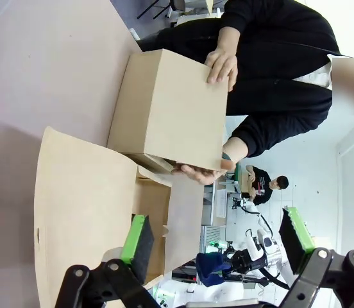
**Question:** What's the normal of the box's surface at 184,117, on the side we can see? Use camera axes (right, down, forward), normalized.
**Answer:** [0.49, -0.07, -0.87]

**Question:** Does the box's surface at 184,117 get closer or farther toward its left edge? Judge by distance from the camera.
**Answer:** closer

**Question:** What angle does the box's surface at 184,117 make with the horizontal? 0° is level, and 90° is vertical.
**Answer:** 40°

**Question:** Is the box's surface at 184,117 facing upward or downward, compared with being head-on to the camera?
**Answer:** up

